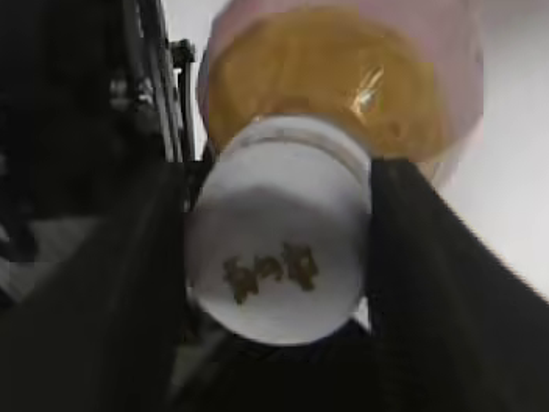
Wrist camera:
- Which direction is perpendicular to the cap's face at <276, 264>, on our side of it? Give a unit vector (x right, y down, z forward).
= x=-0.16, y=0.34, z=-0.93
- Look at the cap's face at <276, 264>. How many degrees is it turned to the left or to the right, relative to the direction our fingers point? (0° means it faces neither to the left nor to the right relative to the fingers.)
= 10 degrees left
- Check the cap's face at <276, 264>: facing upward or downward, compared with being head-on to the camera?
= Down
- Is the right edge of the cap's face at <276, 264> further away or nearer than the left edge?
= Nearer
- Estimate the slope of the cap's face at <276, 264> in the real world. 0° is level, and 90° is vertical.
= 20 degrees
